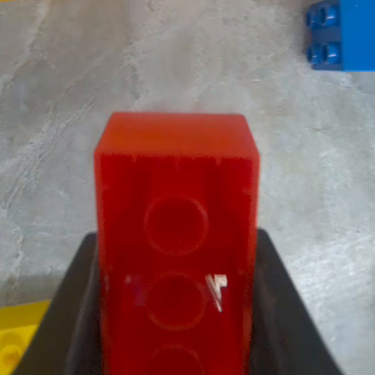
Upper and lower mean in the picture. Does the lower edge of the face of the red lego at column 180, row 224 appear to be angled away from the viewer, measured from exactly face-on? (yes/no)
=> yes
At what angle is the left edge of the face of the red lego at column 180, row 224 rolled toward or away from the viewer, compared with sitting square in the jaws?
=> 2° away from the viewer
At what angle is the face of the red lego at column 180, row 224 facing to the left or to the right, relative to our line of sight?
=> 1° to the left
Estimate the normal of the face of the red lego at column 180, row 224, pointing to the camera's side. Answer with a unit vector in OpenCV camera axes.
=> x=0.01, y=0.48, z=-0.88
